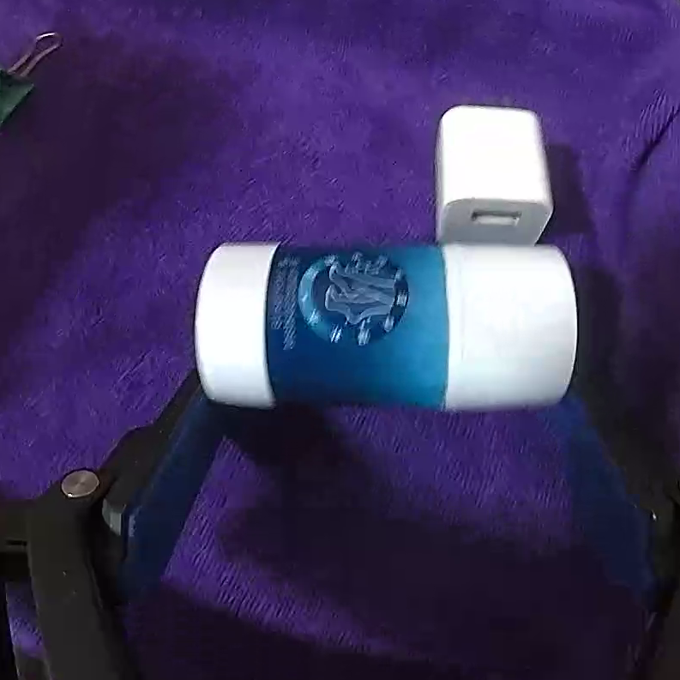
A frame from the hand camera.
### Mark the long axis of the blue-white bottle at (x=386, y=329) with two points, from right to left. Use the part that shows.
(x=577, y=318) and (x=195, y=332)

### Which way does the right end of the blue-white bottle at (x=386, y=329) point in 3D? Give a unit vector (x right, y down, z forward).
[1.00, -0.03, -0.09]

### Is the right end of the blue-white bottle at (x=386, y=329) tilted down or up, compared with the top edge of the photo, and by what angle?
2° up

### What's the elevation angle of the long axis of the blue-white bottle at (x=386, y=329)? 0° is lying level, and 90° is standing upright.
0°

